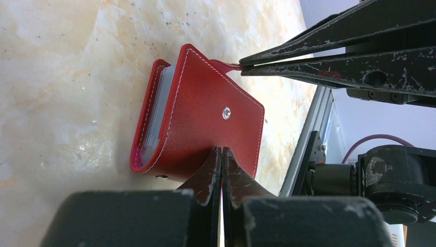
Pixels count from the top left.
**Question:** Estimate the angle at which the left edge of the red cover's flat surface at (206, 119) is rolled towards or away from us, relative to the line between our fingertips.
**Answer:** Towards us by 51°

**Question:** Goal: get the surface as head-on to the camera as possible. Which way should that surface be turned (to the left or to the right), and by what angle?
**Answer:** Turn it to the left by 47°

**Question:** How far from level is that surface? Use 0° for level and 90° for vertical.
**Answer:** 4°

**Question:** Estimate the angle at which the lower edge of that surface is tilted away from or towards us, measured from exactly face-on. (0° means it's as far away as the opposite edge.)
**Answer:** Towards us by 3°

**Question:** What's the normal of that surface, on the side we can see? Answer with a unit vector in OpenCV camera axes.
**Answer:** x=0.76, y=-0.02, z=-0.65

